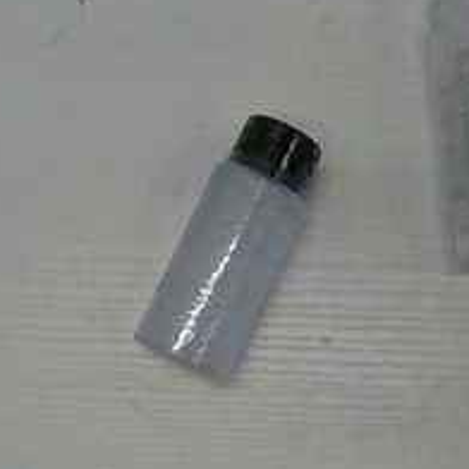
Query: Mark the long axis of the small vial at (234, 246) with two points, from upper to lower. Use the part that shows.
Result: (291, 126) and (179, 363)
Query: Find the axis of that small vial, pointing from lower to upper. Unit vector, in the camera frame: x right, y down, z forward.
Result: (0.43, -0.88, 0.18)
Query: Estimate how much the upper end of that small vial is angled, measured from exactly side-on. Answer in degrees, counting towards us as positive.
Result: -10
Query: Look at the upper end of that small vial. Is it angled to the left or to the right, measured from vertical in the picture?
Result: right
